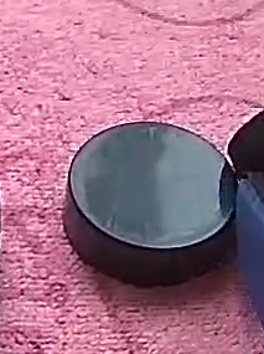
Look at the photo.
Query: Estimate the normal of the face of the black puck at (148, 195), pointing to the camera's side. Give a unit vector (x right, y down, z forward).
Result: [0.07, -0.64, -0.76]
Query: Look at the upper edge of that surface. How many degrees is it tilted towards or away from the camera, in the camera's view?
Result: 39° away
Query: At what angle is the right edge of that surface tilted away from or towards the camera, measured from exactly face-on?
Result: 6° away
